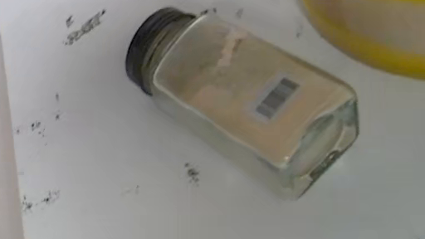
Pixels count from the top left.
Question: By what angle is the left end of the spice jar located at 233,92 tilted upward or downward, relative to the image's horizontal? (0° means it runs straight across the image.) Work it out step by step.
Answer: Ends: left 135,32; right 341,158
Result: Upward by 32°.

